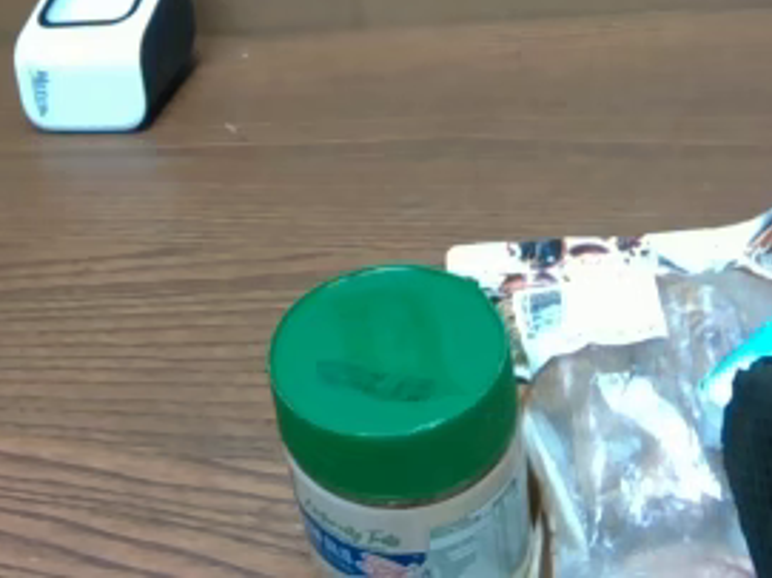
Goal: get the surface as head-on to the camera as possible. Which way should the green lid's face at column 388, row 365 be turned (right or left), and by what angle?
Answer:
turn it 11 degrees right
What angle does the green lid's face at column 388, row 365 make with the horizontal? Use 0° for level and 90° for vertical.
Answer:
4 degrees
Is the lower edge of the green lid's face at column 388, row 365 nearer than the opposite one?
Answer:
yes
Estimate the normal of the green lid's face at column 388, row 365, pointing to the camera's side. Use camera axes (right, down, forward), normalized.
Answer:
x=-0.15, y=-0.73, z=-0.67
